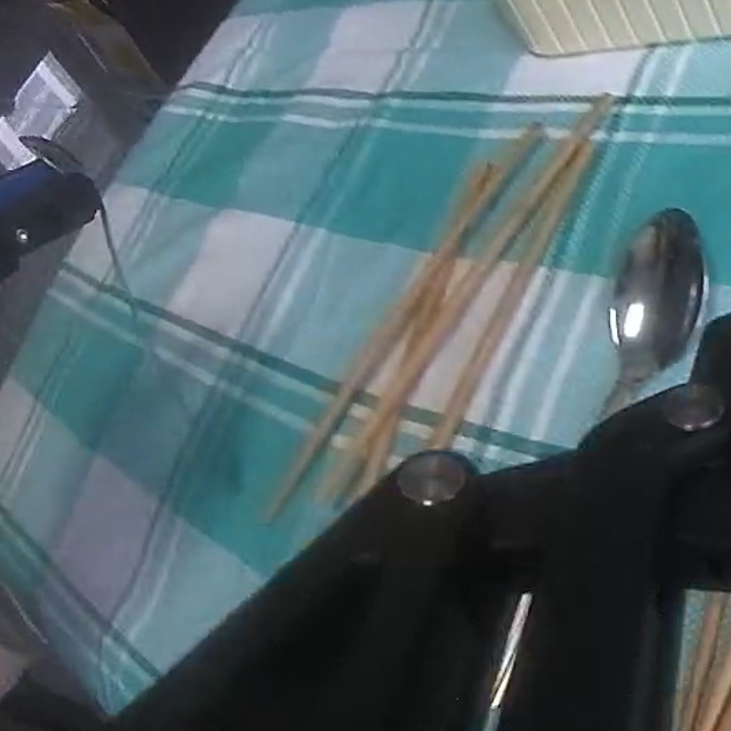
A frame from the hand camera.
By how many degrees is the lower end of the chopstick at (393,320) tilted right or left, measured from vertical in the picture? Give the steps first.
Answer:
Ends: lower (268,522); upper (532,121)
Result: left by 33 deg
